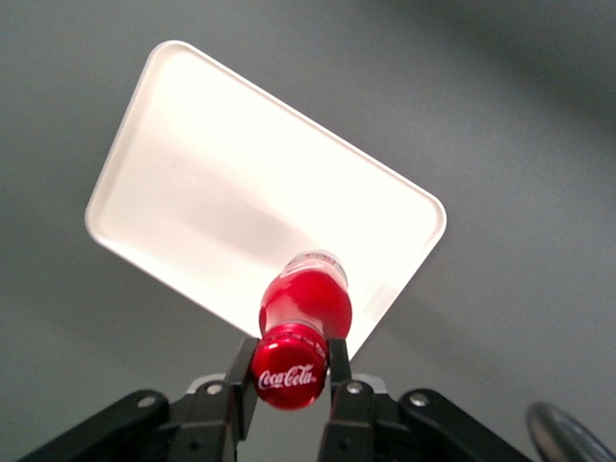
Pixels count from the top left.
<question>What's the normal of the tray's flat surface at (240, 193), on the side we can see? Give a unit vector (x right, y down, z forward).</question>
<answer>x=-0.11, y=0.26, z=-0.96</answer>
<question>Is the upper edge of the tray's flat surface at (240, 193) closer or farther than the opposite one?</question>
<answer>closer</answer>
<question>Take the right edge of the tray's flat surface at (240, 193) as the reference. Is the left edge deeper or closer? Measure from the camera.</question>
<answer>deeper</answer>
